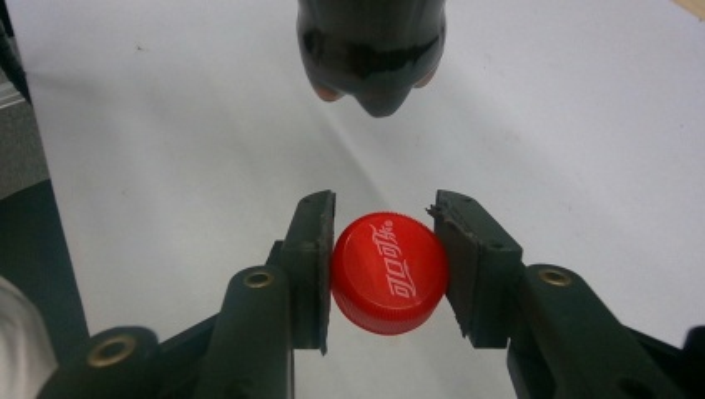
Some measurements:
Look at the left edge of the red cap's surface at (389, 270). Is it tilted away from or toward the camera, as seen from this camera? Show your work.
Normal (right, down, forward): (0.09, -0.53, -0.85)
Result: Toward.
